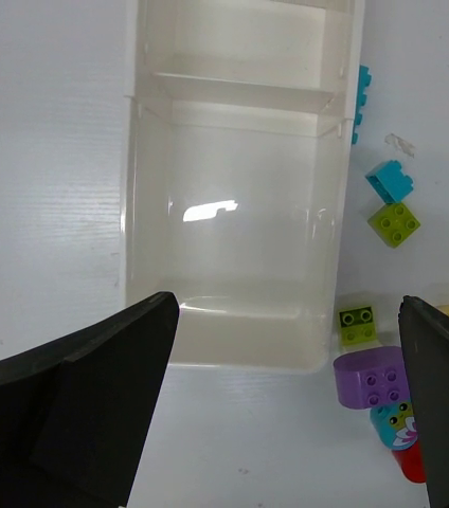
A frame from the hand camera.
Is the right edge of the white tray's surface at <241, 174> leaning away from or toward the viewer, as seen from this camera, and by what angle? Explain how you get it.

Normal (right, down, forward): (-0.05, 0.13, -0.99)
Result: 0 degrees

